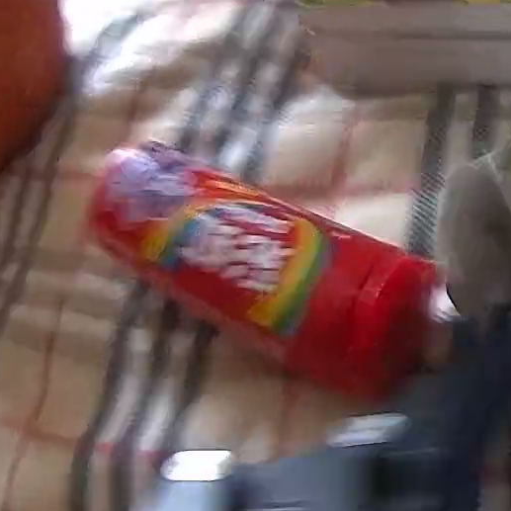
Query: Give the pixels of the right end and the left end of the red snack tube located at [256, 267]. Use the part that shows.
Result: [423, 356] and [102, 163]
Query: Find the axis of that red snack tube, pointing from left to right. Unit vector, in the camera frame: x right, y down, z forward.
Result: (0.74, 0.39, -0.55)
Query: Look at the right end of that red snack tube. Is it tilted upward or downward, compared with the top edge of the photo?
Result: Down.
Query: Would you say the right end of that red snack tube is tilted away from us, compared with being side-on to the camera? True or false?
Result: False.
